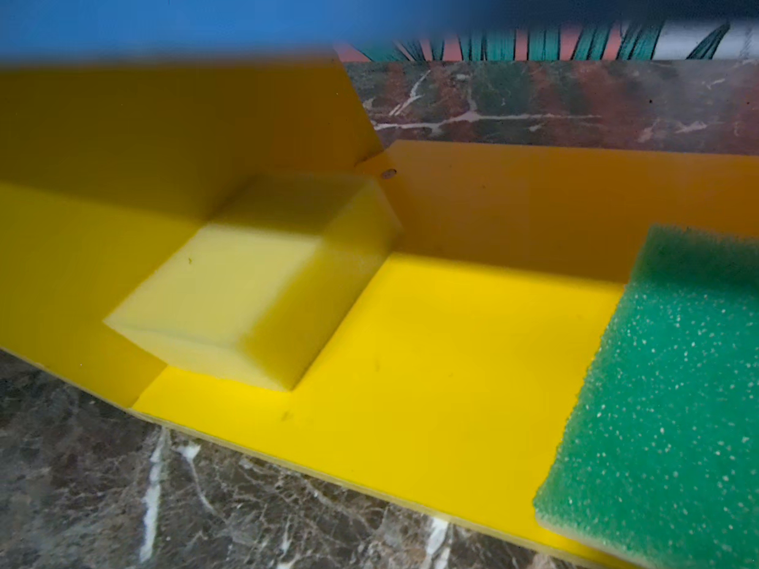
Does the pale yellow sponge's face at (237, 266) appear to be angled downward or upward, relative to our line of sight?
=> up
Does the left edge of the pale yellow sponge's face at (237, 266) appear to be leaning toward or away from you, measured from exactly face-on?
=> away
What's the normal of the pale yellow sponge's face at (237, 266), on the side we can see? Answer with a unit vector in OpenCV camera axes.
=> (-0.45, -0.68, -0.58)
